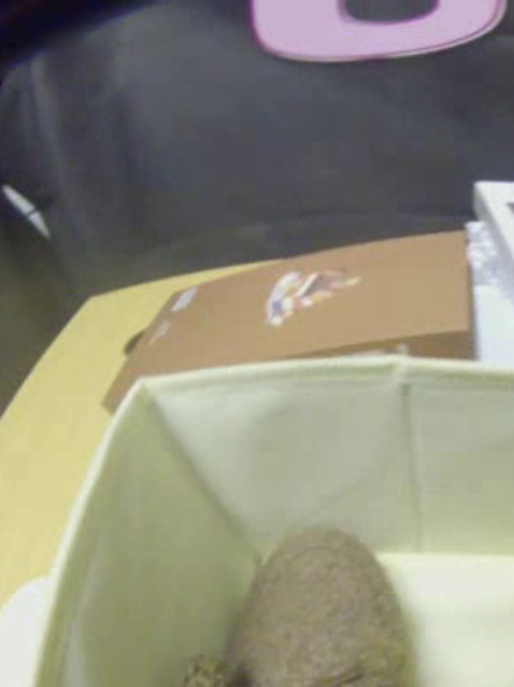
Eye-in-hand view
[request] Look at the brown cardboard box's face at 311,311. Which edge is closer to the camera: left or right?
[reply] right
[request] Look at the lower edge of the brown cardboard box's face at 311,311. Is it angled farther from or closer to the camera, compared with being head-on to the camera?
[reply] closer
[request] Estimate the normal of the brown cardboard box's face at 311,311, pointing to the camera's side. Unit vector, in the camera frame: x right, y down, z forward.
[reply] x=-0.37, y=-0.79, z=-0.49
